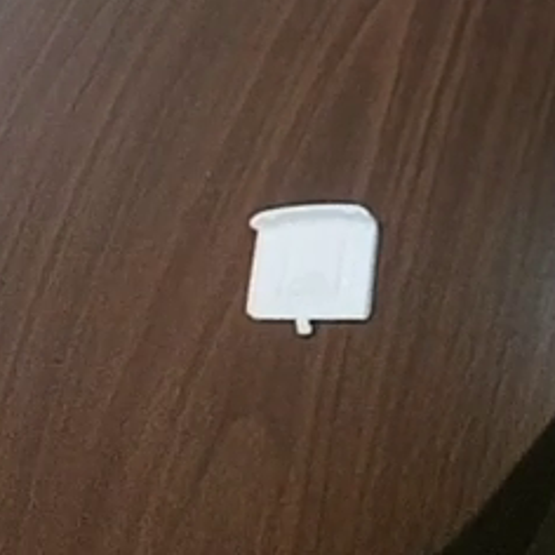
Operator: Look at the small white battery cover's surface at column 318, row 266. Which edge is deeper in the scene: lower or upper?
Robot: The upper edge.
